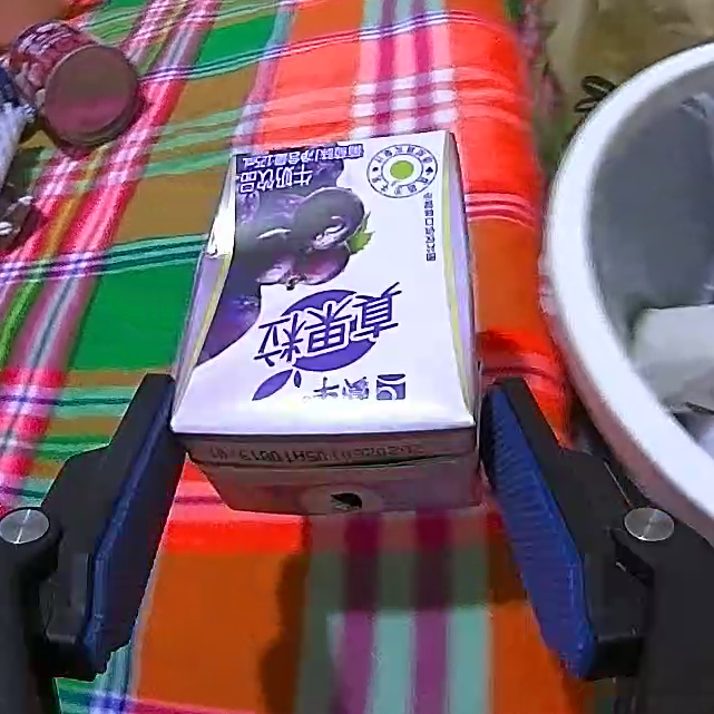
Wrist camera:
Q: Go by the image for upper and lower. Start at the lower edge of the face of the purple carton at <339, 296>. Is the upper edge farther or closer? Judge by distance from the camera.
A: Farther.
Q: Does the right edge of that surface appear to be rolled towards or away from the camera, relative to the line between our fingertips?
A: Towards the camera.
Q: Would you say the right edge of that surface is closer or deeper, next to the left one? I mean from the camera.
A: Closer.
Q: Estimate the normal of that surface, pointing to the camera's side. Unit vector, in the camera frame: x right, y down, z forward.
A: (-0.16, -0.55, -0.82)
